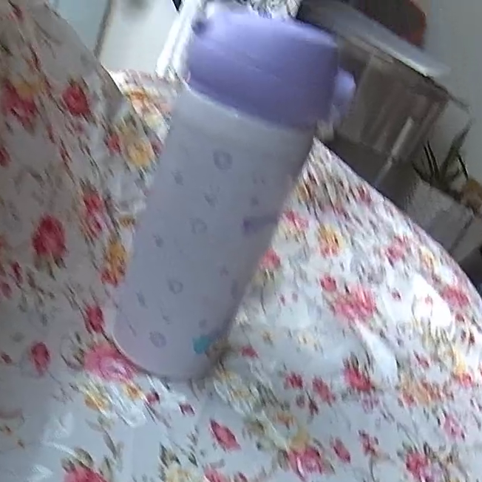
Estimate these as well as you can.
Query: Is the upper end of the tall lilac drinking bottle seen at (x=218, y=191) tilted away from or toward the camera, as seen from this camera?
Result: toward
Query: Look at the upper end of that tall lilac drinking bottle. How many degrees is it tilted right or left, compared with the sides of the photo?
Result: 20° right
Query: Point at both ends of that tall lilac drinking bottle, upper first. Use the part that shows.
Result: (x=283, y=15) and (x=150, y=372)
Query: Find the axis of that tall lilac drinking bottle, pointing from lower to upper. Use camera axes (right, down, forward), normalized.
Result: (0.36, -0.83, -0.42)
